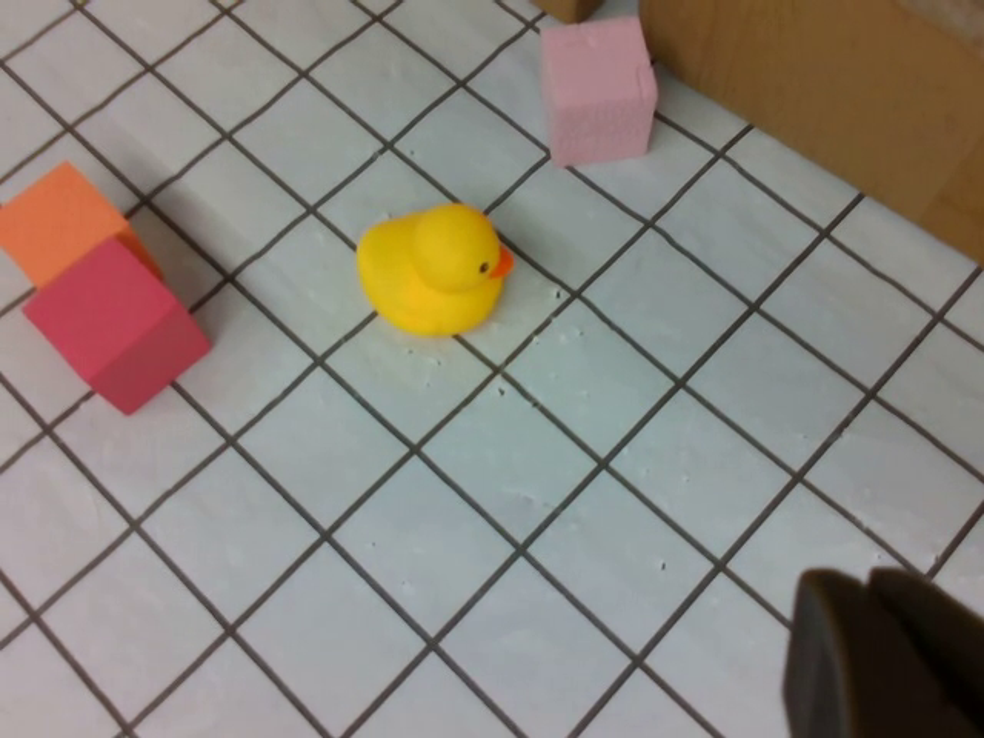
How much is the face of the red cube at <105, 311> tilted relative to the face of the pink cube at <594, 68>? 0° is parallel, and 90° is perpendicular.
4°
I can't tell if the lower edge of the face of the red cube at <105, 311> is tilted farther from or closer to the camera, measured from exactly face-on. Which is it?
Closer
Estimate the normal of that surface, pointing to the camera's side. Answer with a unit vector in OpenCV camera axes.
[-0.03, -0.31, -0.95]
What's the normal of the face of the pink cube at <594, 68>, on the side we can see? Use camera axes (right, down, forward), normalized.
[-0.04, -0.39, -0.92]
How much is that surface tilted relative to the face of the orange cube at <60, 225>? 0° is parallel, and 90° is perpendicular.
1°
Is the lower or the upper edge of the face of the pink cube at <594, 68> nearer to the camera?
Lower
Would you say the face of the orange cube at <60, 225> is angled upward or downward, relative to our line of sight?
Up
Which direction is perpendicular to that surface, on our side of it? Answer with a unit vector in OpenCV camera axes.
[-0.06, -0.38, -0.92]
